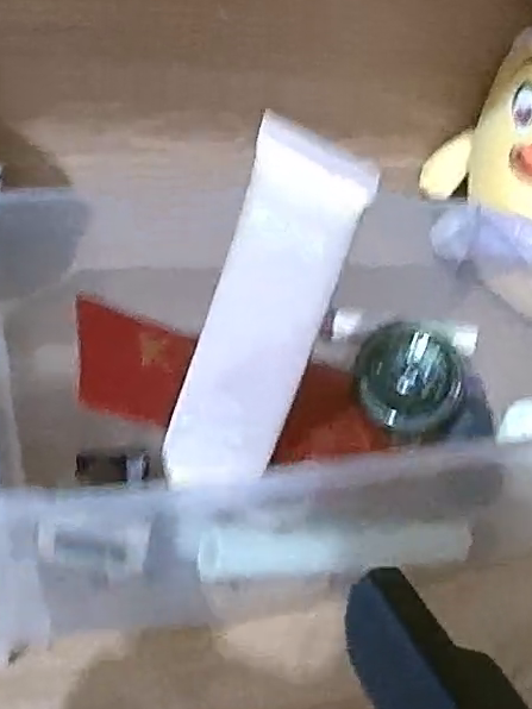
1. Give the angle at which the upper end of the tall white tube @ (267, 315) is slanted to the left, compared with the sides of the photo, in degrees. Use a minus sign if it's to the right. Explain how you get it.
Ends: upper (327, 132); lower (199, 497)
Result: -19
